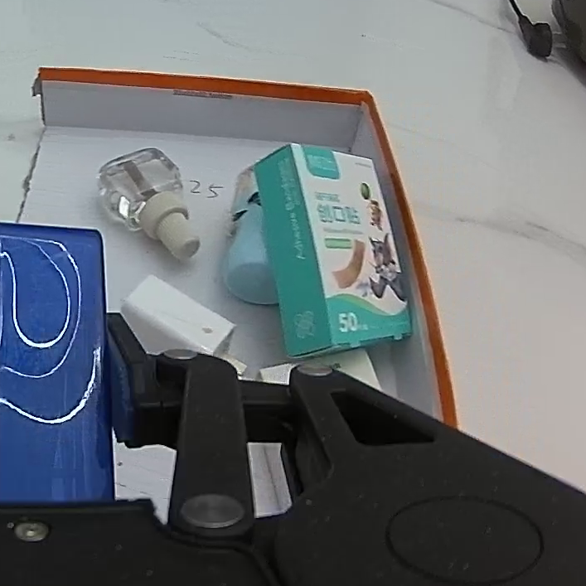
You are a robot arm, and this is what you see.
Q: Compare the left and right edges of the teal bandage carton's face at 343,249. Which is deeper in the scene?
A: The right edge.
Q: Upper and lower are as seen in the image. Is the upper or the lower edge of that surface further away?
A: The upper edge.
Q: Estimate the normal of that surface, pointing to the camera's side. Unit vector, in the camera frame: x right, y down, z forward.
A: x=0.69, y=-0.26, z=-0.67
